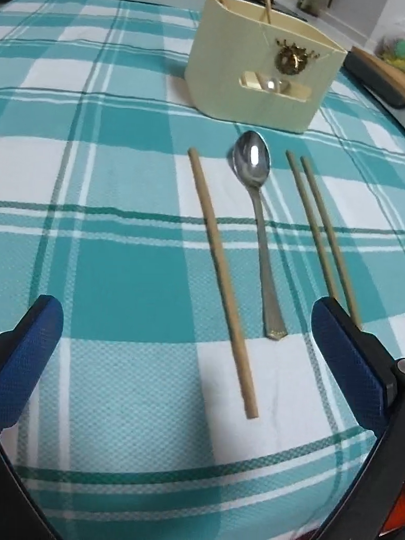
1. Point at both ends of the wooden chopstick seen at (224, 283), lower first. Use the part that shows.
(254, 418) and (192, 147)
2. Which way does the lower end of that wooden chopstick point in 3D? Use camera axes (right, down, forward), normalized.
x=0.17, y=0.85, z=-0.49
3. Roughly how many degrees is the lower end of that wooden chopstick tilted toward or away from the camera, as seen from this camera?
Toward the camera by 33°
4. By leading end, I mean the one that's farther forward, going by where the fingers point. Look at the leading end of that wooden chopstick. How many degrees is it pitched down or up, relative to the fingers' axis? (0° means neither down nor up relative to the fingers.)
Up by 33°
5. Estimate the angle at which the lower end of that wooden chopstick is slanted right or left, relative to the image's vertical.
Right by 13°
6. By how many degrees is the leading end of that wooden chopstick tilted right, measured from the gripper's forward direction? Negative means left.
-9
